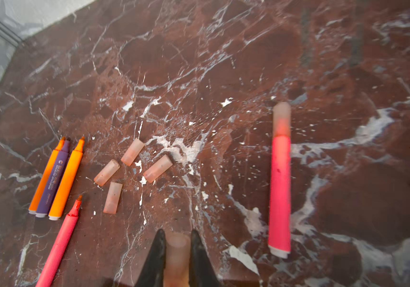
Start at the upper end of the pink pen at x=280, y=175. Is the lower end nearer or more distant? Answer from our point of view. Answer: nearer
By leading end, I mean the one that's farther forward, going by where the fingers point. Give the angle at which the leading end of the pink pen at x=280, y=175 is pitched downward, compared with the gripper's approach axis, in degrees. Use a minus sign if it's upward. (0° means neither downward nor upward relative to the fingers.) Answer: -46
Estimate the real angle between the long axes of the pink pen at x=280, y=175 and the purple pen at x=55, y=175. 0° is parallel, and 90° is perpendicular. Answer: 4 degrees
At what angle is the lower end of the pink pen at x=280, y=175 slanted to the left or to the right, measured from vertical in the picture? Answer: left by 2 degrees
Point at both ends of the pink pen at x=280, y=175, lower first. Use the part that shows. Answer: x=277, y=256 and x=282, y=102
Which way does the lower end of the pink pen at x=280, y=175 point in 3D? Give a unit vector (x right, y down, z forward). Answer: x=-0.16, y=0.93, z=-0.33
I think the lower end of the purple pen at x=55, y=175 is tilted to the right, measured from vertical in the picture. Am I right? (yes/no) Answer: no
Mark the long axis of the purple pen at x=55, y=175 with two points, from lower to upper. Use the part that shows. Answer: x=40, y=217 and x=69, y=138
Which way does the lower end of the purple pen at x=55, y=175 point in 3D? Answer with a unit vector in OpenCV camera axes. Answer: x=-0.09, y=0.94, z=-0.34
